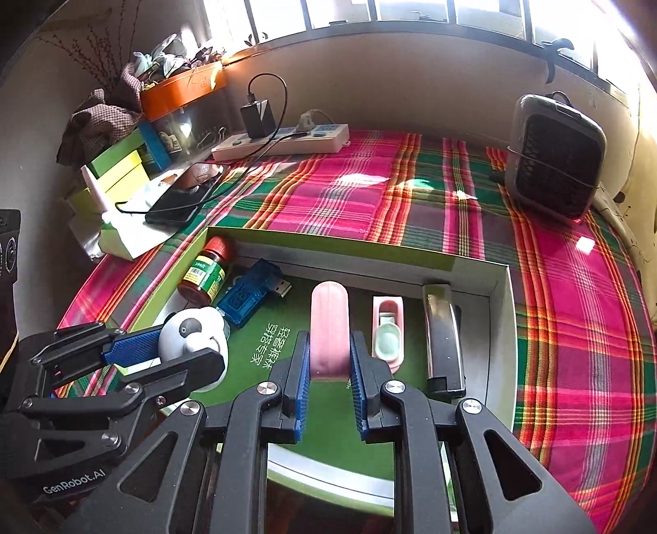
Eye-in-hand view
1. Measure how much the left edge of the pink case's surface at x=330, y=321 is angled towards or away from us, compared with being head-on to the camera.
2 deg away from us
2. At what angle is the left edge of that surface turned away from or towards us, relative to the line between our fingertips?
3 deg away from us
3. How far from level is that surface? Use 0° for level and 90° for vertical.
8 deg
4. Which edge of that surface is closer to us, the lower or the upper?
the lower edge
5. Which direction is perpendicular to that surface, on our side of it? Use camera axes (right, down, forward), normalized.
[-0.05, -0.59, -0.81]
